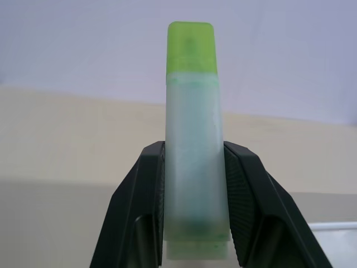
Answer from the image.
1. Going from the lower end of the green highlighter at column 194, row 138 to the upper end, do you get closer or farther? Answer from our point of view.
Farther
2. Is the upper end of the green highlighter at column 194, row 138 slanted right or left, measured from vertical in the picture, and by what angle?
2° left
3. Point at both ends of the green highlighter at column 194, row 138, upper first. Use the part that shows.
column 189, row 20 and column 198, row 259
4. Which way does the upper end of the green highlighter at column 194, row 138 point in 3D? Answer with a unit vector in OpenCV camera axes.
x=-0.01, y=-0.93, z=0.36
